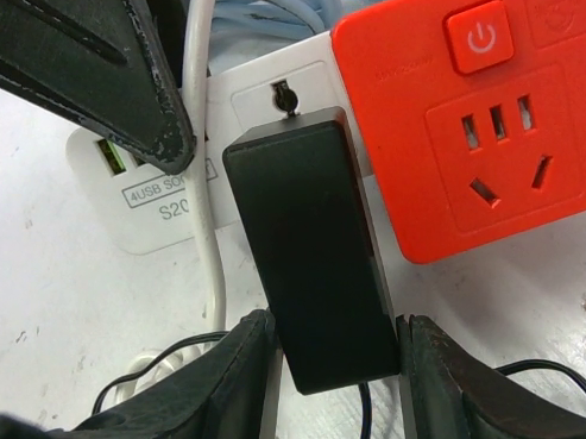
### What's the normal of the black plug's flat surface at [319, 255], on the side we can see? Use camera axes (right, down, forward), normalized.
x=-0.13, y=0.22, z=-0.97

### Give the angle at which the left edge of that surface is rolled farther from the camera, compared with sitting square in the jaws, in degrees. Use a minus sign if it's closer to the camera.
2

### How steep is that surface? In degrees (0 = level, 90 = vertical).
46°

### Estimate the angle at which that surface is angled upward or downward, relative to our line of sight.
downward by 17°

